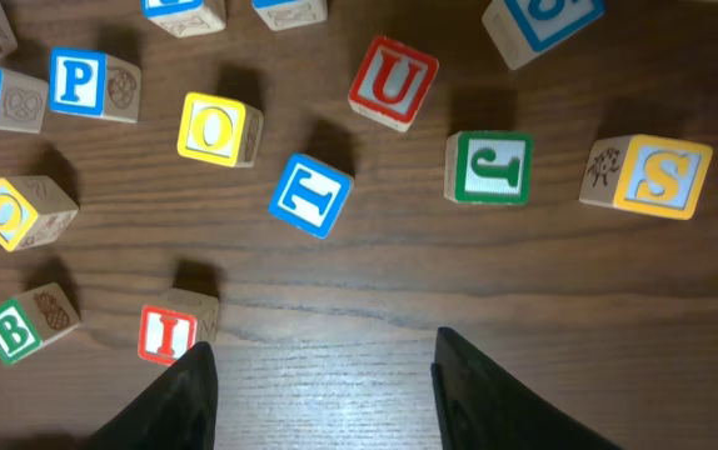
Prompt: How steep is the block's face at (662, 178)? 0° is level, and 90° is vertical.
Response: 1°

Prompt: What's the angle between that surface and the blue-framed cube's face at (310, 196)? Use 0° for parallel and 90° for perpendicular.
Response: 1°

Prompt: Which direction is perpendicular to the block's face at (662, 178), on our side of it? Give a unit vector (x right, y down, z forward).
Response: (-0.06, 0.14, -0.99)

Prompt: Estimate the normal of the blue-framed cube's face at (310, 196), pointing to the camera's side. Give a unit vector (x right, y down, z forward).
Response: (-0.05, 0.13, -0.99)

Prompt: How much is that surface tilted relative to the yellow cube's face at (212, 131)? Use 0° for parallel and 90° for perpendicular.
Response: 1°

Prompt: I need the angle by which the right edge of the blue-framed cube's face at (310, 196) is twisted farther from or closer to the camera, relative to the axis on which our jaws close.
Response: Closer by 9°

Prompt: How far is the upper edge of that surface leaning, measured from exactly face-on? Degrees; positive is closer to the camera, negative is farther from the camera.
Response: 4

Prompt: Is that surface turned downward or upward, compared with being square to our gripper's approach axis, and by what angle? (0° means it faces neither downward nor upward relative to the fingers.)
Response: Up by 17°

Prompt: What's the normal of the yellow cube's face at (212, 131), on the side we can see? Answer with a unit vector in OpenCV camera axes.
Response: (-0.05, 0.15, -0.99)

